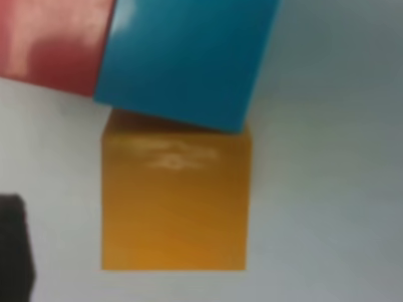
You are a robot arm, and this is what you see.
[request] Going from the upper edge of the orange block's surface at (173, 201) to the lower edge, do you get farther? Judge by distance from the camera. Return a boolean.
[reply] true
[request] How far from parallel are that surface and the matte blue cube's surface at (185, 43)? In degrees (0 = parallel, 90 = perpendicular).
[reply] 3 degrees
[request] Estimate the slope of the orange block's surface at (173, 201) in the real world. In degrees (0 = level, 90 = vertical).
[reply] 1 degree
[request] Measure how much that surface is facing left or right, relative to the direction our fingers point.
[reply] right by 1 degree
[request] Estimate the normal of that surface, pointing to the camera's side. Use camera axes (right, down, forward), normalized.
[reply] (0.02, 0.35, -0.94)
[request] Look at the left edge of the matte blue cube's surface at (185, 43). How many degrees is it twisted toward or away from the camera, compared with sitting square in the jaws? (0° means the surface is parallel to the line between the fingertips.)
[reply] toward by 3 degrees
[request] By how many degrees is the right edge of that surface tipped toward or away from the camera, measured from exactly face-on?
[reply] away by 2 degrees
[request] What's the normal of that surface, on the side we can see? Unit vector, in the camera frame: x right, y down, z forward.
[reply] (0.05, 0.31, -0.95)
